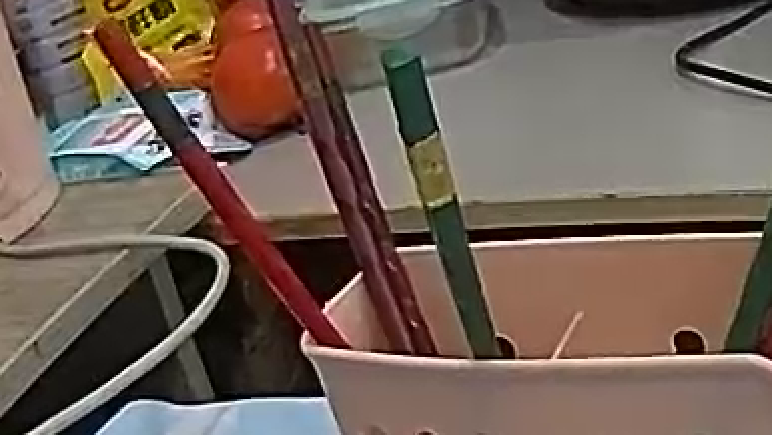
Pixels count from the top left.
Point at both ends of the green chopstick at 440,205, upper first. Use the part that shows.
397,49 and 489,360
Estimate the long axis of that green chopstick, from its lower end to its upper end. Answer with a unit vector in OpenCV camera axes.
x=-0.25, y=-0.67, z=-0.70
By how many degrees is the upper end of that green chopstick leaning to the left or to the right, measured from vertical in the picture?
16 degrees to the left
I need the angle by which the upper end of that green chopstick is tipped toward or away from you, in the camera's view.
46 degrees toward me
